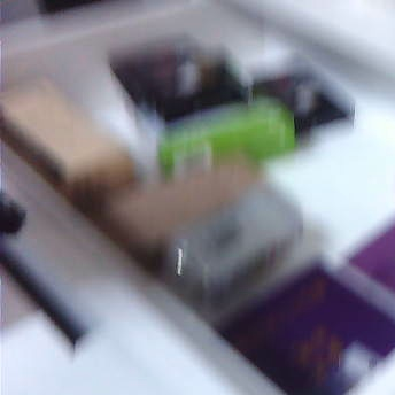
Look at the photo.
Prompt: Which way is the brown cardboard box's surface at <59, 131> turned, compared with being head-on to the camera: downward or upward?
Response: up

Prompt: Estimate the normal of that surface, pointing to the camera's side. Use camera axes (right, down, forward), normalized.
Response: (-0.15, -0.77, -0.63)

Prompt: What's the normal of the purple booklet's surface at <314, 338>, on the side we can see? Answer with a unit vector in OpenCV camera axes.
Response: (-0.11, -0.82, -0.57)

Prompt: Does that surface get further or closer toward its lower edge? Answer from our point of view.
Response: closer

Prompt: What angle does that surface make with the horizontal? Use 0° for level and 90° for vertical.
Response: 2°

